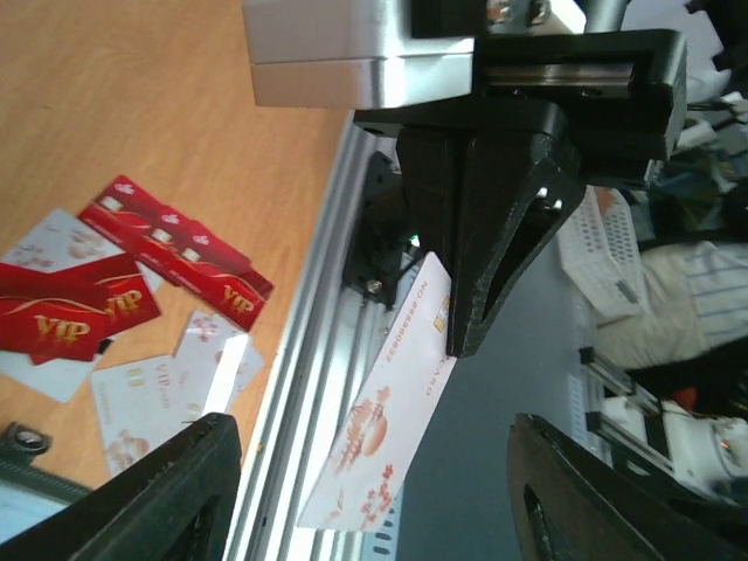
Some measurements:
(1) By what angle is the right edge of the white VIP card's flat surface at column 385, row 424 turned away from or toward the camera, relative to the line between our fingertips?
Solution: 52° away from the camera
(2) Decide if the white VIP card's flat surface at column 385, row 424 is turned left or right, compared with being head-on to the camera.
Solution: Right
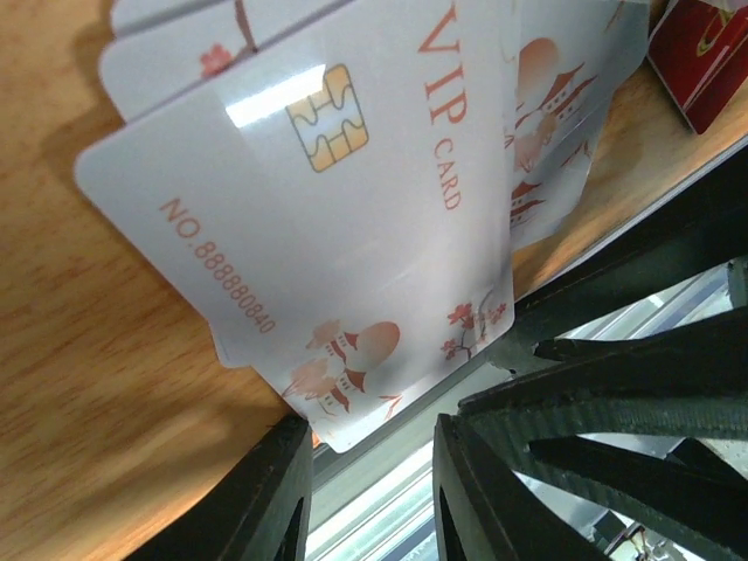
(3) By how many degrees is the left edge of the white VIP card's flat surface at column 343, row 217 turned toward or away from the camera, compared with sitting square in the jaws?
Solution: 33° toward the camera
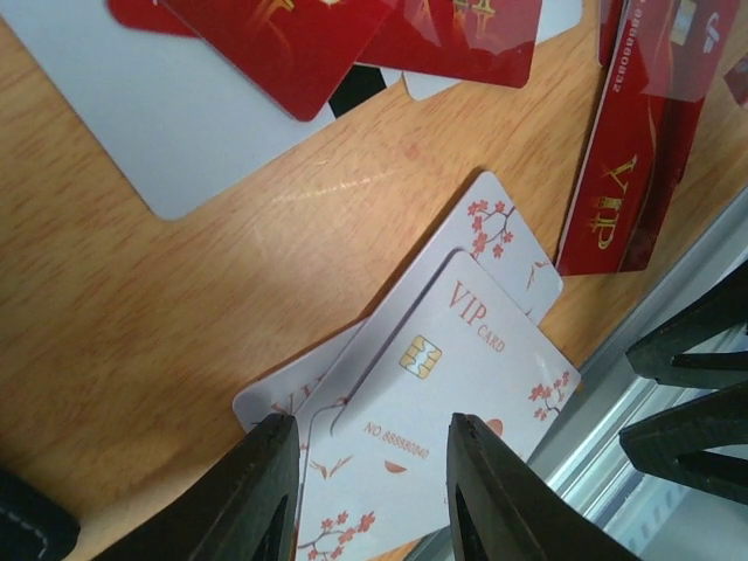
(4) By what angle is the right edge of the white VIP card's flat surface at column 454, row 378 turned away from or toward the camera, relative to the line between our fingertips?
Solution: 33° away from the camera
